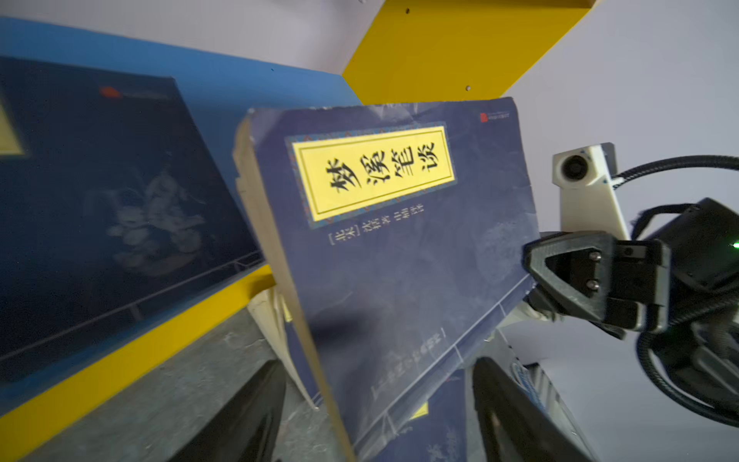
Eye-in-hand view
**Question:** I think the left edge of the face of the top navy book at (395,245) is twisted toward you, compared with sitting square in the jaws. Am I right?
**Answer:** Yes.

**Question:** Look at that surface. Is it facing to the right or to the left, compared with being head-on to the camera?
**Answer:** Right.

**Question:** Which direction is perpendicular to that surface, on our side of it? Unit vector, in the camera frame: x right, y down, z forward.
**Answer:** x=0.60, y=-0.09, z=-0.80

